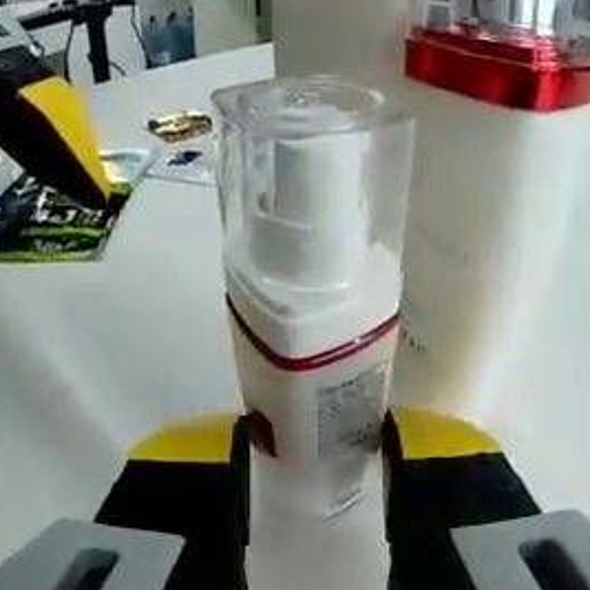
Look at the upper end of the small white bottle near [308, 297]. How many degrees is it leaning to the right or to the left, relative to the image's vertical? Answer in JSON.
{"direction": "left", "degrees": 3}

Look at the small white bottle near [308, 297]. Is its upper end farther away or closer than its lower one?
closer

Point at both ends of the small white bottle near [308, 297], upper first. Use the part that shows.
[298, 78] and [319, 514]

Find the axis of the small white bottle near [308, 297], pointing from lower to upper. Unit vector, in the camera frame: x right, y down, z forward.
[-0.05, -0.84, -0.53]

